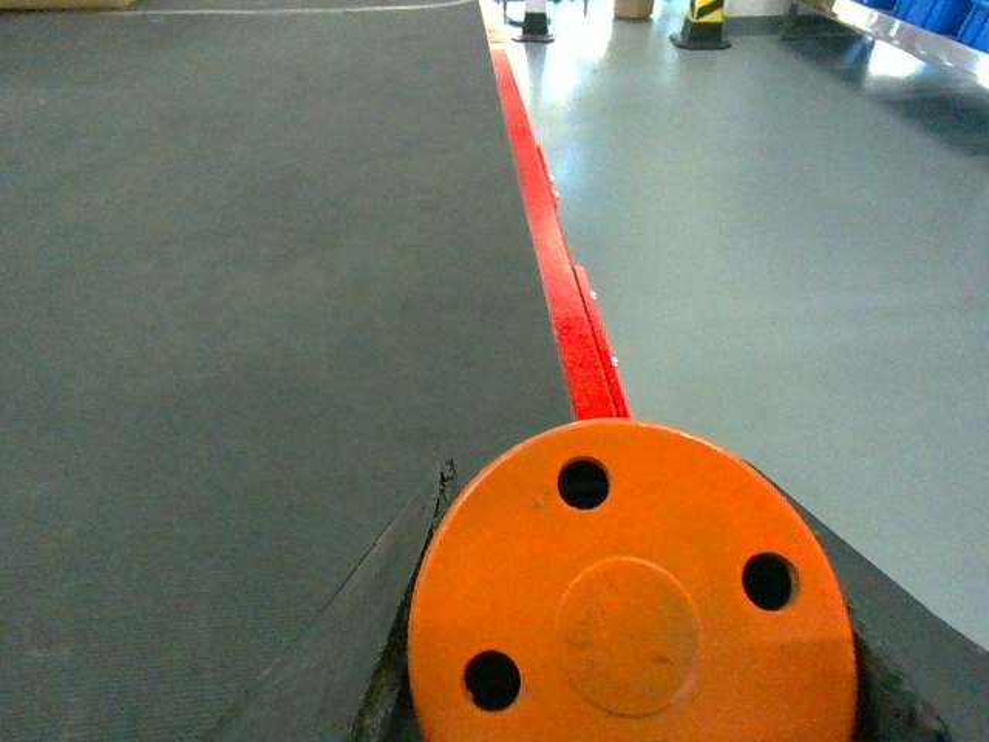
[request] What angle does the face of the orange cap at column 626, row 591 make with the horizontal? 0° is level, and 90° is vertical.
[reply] 32°
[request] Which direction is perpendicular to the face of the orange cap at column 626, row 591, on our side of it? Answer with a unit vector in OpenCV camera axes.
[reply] [-0.05, -0.28, -0.96]
